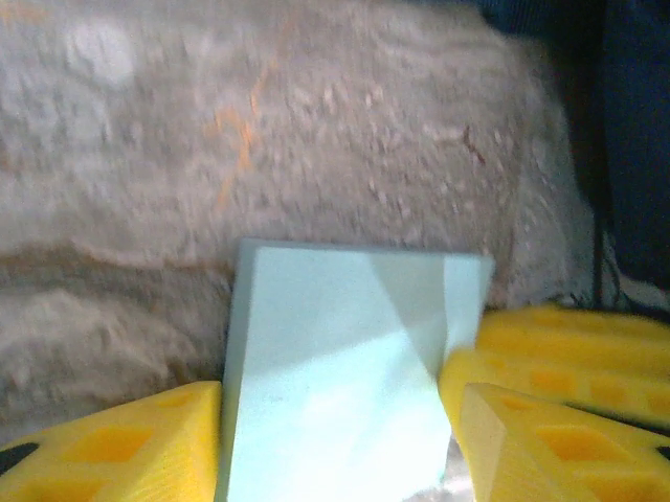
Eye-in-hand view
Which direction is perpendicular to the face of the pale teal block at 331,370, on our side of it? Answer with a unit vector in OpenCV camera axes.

[0.53, 0.19, -0.83]

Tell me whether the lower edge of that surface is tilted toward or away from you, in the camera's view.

away

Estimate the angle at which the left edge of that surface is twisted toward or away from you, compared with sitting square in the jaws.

33° toward

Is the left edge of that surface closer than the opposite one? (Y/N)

Y

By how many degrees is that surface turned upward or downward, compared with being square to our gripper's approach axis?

12° up

